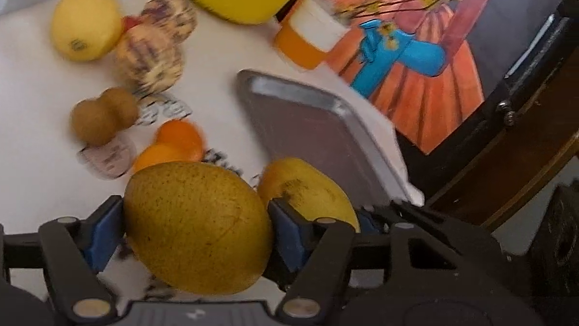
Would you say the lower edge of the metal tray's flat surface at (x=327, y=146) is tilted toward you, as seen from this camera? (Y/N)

Y

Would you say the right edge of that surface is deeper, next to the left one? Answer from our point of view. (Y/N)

Y

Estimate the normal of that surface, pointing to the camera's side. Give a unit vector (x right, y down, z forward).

[0.61, -0.60, -0.52]

